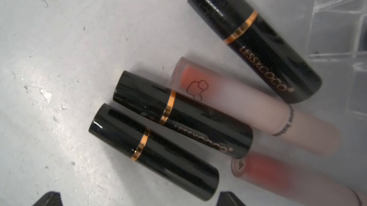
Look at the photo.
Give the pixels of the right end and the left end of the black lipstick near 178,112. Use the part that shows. 250,147 and 117,83
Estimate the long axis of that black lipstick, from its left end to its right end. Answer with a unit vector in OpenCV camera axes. (0.89, 0.40, 0.20)
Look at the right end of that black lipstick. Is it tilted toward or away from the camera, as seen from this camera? away
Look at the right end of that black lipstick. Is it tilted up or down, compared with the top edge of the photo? down
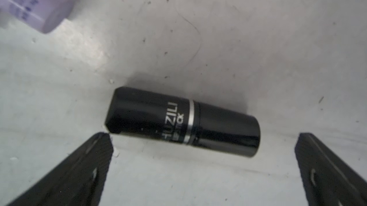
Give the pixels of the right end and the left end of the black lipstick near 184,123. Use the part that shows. 259,139 and 109,106
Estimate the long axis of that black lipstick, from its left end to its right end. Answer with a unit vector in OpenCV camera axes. (0.95, 0.22, 0.22)
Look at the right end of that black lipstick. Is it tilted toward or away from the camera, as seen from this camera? away
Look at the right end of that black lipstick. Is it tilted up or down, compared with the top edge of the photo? down
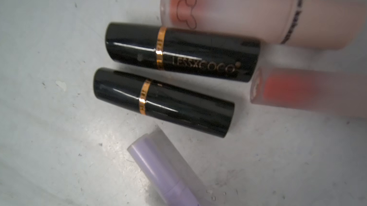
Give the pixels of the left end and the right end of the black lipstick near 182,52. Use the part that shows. 105,43 and 257,61
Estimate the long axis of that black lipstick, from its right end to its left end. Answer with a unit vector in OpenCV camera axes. (-0.98, -0.14, 0.13)
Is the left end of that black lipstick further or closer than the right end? further
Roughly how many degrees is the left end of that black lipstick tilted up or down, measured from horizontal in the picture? 7° up
